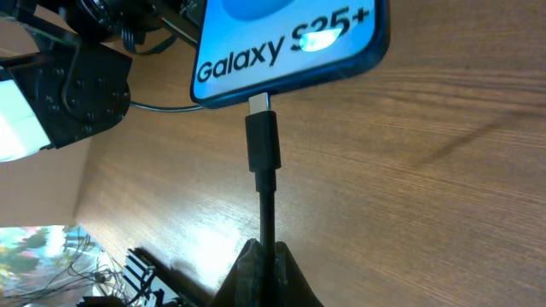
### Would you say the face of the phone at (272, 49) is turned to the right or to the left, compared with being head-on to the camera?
to the left

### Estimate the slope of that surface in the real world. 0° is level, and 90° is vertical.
3°

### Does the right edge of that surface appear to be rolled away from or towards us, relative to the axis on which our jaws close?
towards us

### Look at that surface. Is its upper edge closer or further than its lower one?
further

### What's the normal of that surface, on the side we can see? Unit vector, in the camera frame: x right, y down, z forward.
[-0.56, -0.20, -0.80]

